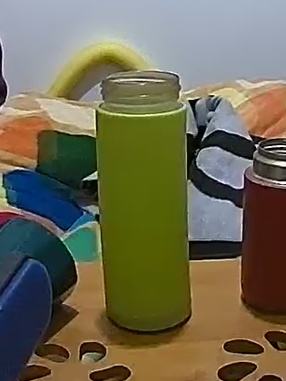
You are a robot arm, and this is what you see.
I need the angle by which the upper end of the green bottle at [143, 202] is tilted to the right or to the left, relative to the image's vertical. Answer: 3 degrees to the left
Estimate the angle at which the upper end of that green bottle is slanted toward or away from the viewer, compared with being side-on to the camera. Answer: 22 degrees toward the viewer
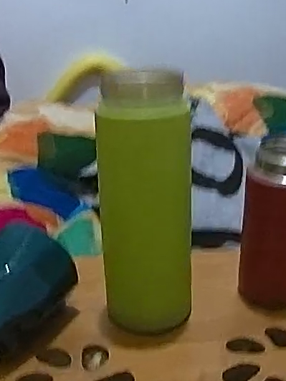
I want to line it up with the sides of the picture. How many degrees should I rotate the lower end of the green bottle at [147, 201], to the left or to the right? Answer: turn it 2 degrees to the left
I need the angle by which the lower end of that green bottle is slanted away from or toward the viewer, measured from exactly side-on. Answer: 26 degrees away from the viewer
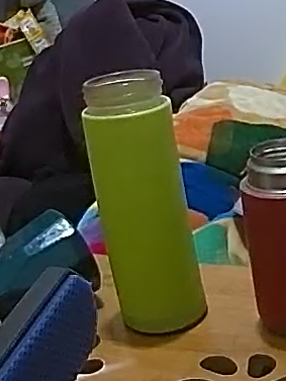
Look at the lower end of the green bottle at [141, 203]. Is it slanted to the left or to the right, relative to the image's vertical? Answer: to the right
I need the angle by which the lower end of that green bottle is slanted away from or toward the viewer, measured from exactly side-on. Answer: 21 degrees away from the viewer
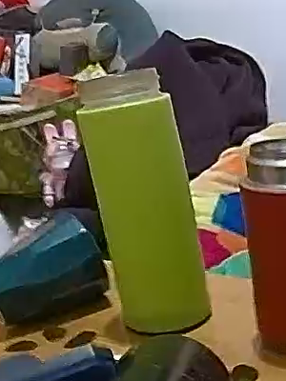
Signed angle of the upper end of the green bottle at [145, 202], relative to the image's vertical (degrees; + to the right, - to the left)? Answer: -14
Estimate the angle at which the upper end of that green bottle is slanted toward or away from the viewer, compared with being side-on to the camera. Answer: 15 degrees toward the viewer
